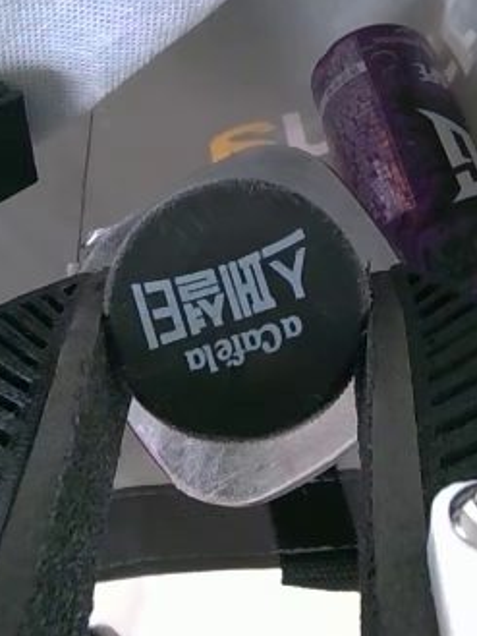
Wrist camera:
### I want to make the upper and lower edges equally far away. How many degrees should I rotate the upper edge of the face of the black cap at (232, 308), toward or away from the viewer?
turn it away from the viewer by 5°

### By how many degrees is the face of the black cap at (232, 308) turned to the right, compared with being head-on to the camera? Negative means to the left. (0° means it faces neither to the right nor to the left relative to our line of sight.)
-4

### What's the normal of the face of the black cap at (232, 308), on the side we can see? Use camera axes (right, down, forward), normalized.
x=-0.06, y=0.10, z=-0.99

